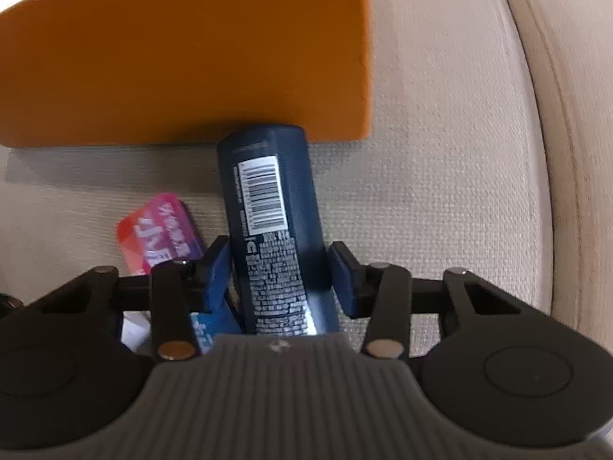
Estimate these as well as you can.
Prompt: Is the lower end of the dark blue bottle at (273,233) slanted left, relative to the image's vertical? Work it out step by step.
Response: Ends: lower (291,339); upper (257,127)
Result: no

